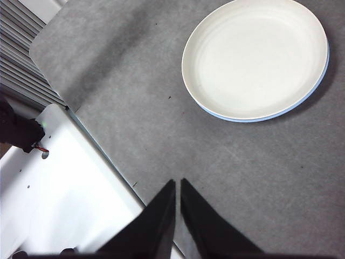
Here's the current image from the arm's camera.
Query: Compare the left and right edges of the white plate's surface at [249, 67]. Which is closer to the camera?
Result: Right.
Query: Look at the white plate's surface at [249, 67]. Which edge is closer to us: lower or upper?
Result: Lower.
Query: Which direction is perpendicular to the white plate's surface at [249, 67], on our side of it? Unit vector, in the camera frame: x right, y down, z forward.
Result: x=-0.42, y=-0.33, z=-0.85
